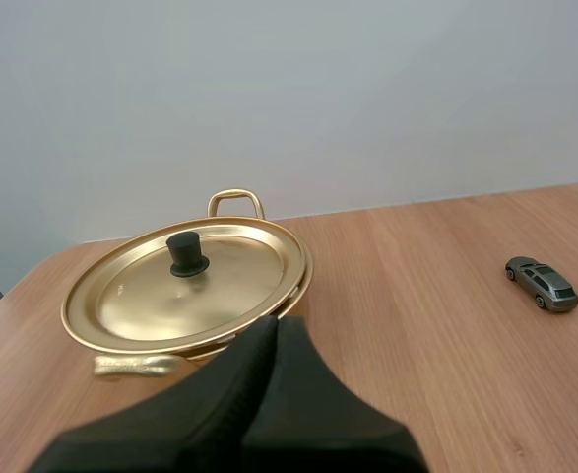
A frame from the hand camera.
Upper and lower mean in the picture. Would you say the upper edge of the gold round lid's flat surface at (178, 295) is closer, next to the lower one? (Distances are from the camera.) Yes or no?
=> no
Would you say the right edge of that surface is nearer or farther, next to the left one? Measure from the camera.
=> nearer
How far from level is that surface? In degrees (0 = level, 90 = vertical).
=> 1 degree
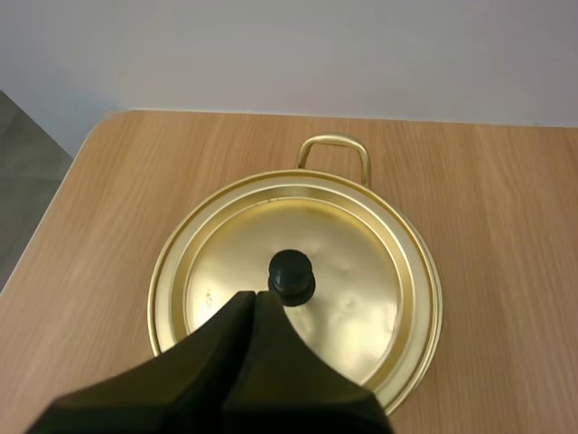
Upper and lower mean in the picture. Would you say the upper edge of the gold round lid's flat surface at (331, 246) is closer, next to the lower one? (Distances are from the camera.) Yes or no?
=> no
